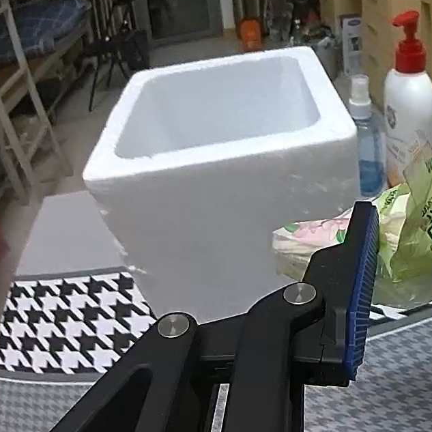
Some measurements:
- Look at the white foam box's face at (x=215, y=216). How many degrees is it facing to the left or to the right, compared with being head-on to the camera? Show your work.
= Normal (right, down, forward): x=0.00, y=0.63, z=-0.78
Result: 0 degrees
